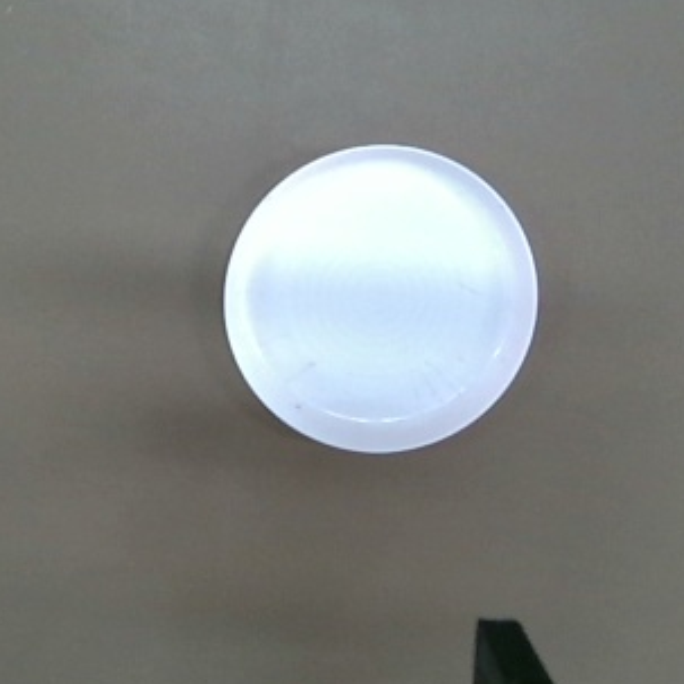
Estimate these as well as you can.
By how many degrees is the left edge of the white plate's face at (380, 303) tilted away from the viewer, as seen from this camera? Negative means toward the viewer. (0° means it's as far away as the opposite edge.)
-5
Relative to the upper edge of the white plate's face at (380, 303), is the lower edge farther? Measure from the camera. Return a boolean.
true
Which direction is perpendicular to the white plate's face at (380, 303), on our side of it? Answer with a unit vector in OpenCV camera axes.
(0.05, 0.23, -0.97)
